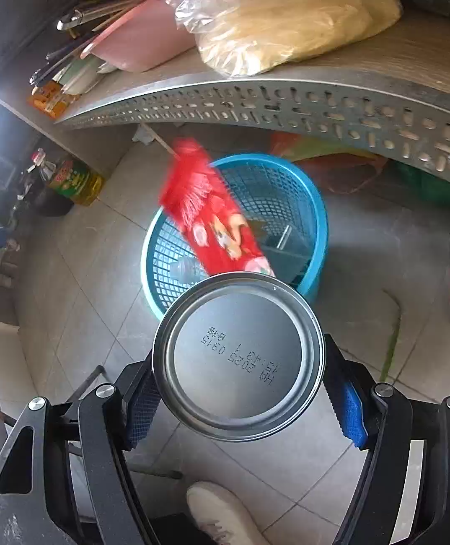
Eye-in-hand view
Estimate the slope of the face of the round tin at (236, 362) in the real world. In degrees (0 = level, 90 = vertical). 16 deg
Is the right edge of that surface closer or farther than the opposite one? closer
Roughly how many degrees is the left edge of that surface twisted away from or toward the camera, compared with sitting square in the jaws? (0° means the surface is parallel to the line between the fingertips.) 7 deg away from the camera
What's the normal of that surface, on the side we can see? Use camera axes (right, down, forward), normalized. x=-0.19, y=-0.41, z=-0.89
